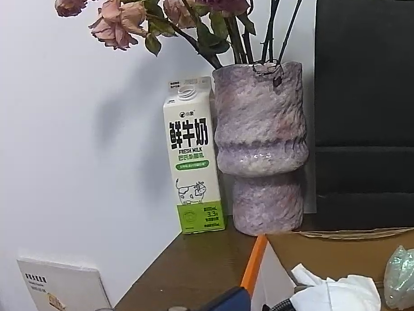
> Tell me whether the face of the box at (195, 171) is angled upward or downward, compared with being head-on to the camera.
Downward.
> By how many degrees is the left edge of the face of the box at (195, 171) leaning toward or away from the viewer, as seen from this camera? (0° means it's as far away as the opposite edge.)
11 degrees away from the viewer.
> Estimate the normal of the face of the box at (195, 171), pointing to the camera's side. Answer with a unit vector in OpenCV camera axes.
(-0.16, 0.18, -0.97)
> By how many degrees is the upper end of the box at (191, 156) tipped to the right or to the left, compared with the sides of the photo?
6 degrees to the left.
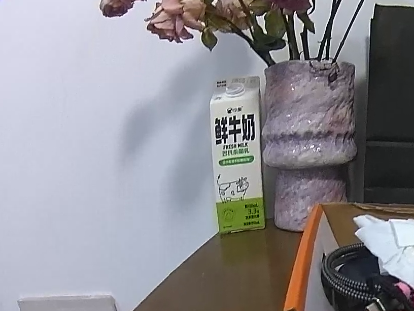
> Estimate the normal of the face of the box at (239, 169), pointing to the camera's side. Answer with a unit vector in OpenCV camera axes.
(-0.20, 0.06, -0.98)
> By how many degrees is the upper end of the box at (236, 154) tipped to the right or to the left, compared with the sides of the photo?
2 degrees to the left.
